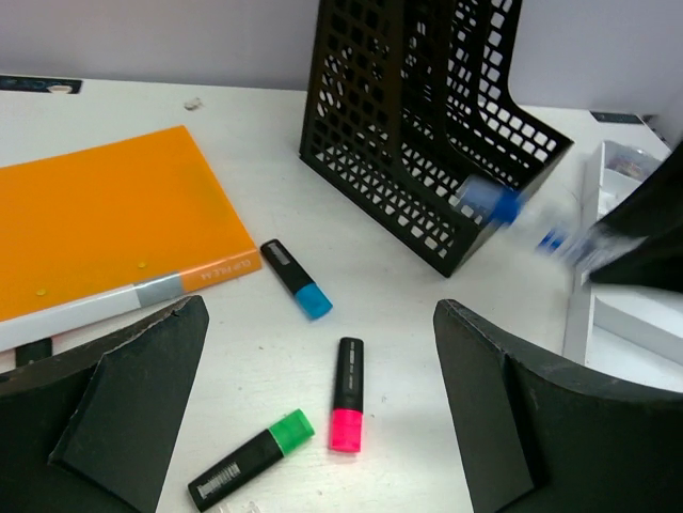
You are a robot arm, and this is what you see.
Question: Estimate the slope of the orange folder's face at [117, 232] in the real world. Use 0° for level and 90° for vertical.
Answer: 2°

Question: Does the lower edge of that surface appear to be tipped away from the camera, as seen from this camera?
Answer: No

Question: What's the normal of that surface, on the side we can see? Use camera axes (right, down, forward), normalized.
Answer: x=0.16, y=-0.62, z=-0.77

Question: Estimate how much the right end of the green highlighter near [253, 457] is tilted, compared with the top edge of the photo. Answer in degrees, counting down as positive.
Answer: -33

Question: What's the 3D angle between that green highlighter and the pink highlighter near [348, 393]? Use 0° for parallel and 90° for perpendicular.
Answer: 50°

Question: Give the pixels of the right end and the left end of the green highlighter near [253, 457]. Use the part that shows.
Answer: [309, 421] and [192, 498]

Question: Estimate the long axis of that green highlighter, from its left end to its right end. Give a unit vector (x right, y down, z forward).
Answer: x=0.81, y=-0.39, z=0.44

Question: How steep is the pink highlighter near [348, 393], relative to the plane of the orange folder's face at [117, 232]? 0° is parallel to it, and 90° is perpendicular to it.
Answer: 0°

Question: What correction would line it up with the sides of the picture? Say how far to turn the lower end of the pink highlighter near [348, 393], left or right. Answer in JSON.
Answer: {"turn": "right", "degrees": 4}

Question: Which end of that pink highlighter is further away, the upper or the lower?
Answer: Upper

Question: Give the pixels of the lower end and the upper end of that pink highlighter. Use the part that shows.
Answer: [344, 453] and [352, 337]

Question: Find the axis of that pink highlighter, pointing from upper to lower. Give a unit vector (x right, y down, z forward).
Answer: x=-0.08, y=0.77, z=-0.63

